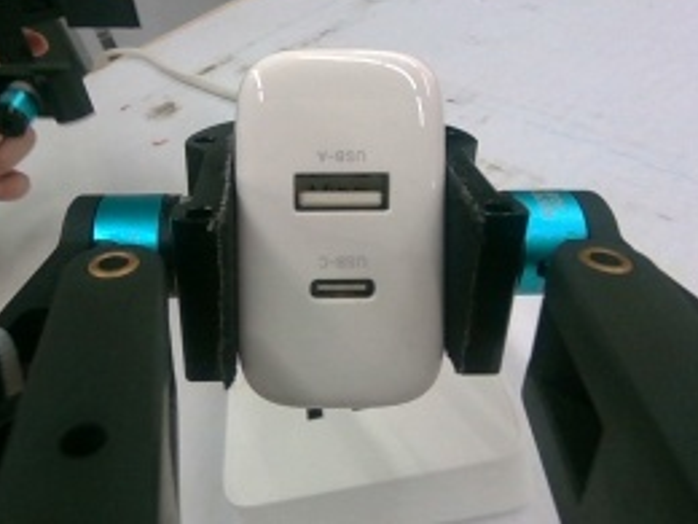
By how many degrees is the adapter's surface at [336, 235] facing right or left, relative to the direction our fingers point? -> Left by 4 degrees
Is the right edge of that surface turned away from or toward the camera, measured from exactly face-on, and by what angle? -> Away by 2 degrees
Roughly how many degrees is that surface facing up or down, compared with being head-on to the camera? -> Down by 6 degrees
